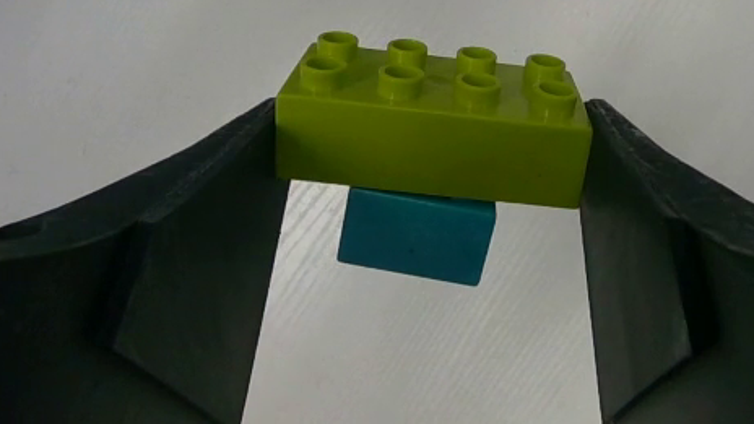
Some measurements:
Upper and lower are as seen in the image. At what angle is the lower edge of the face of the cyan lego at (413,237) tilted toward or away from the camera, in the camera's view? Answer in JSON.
{"direction": "away", "degrees": 38}

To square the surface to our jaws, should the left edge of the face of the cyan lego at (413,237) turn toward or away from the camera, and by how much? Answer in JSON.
{"turn": "toward", "degrees": 1}

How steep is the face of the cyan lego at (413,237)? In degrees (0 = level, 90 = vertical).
32 degrees

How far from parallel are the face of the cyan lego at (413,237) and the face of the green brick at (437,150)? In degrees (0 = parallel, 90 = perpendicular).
2 degrees

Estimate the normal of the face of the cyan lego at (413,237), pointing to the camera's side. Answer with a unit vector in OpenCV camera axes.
[-0.12, 0.58, -0.80]

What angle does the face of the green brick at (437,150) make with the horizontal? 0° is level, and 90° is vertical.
30 degrees

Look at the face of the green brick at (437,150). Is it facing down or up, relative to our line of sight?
down

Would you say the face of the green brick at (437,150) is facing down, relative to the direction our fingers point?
nope

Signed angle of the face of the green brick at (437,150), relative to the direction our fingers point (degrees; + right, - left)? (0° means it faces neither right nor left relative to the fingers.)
-1

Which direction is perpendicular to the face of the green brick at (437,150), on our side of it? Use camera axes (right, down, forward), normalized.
[-0.12, 0.56, -0.82]

